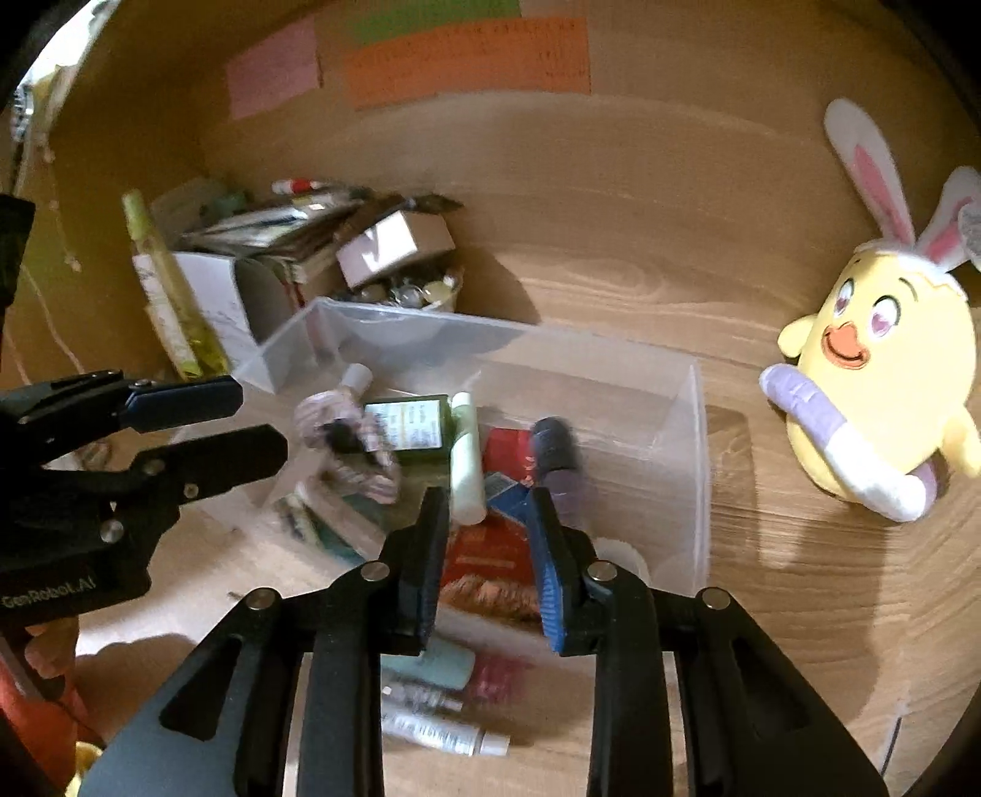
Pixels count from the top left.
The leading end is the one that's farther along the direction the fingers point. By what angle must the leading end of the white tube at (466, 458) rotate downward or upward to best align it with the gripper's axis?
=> Turn it 23 deg down.
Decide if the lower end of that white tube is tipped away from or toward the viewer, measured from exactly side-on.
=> Toward.
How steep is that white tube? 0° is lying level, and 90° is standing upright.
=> 7 deg.
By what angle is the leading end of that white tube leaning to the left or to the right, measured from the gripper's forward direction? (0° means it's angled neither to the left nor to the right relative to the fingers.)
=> 4 deg left.
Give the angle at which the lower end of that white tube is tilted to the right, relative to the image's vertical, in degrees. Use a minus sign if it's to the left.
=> 2
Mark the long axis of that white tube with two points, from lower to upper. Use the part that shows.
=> (469, 525) and (463, 392)
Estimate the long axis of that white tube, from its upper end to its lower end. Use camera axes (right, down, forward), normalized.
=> (0.07, 0.59, -0.80)
